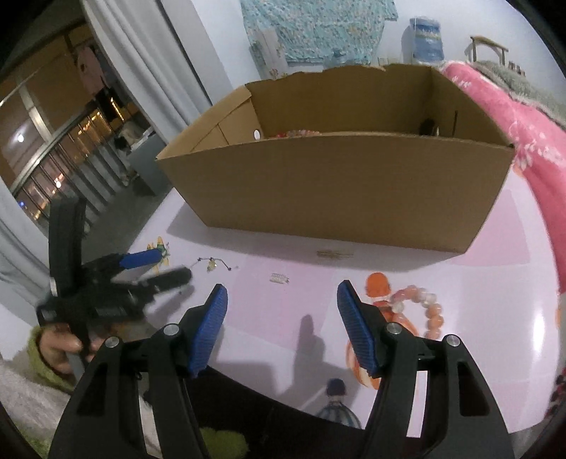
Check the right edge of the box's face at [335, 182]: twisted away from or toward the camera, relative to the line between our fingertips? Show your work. Normal (right, down, forward): x=-0.31, y=0.82, z=-0.48
Line between the fingertips: x=1.00, y=0.00, z=0.01
Result: Toward
